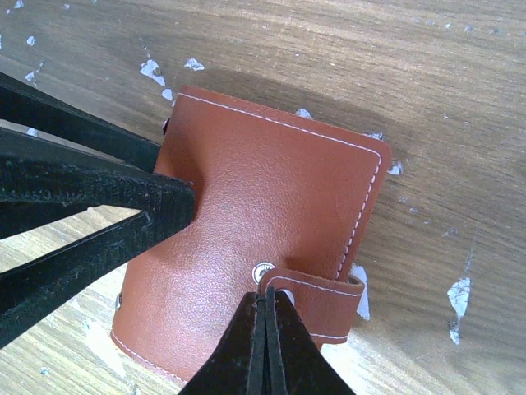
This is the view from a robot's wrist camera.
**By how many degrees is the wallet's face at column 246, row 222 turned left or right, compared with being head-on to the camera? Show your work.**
Normal (right, down, forward): (-0.21, 0.00, -0.98)
Result: 15 degrees left.

